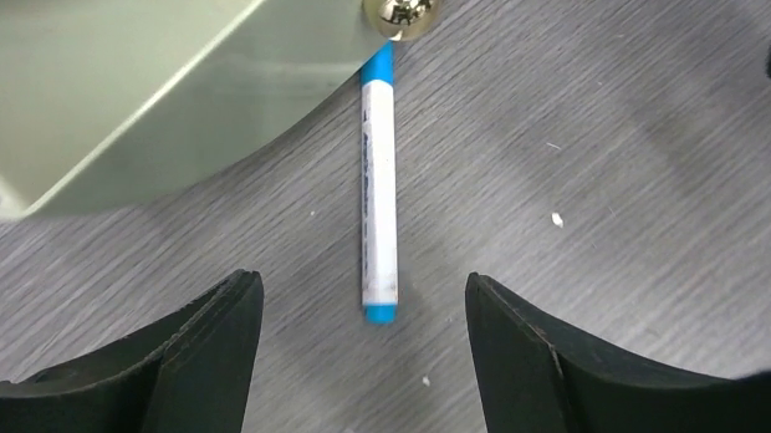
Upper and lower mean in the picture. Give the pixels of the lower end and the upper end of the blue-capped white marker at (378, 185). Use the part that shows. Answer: (379, 324) and (377, 41)
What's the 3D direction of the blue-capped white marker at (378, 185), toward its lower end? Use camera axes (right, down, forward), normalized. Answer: [0.01, 0.99, -0.11]
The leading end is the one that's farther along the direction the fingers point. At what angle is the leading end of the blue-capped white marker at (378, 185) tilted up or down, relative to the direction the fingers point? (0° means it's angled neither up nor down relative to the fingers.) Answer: Up by 35 deg
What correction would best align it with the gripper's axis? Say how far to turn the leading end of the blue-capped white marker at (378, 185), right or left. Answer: 0 deg
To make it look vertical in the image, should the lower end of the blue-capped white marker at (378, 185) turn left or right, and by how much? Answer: 0 deg
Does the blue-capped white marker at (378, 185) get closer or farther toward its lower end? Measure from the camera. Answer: Closer
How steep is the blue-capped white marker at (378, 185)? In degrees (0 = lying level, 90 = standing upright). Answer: 3 deg
